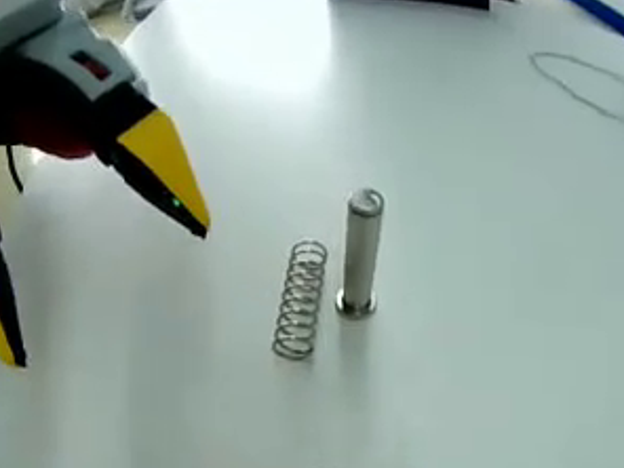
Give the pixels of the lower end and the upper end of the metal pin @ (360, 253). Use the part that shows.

(354, 318) and (367, 188)

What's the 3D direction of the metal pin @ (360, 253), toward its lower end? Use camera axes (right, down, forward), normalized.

[0.03, 0.70, 0.72]

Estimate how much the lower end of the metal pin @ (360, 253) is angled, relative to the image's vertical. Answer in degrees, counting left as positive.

6

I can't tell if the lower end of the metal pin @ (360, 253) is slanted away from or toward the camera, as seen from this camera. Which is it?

away from the camera

